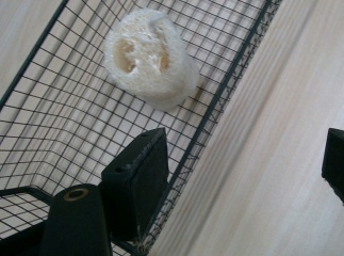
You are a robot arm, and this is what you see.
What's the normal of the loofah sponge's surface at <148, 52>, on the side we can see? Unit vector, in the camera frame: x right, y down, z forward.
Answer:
[-0.30, 0.14, -0.94]
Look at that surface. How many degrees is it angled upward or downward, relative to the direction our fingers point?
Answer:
Upward by 10°.
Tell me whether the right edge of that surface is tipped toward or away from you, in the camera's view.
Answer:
Toward me.
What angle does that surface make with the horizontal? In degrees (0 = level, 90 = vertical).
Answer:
14°.
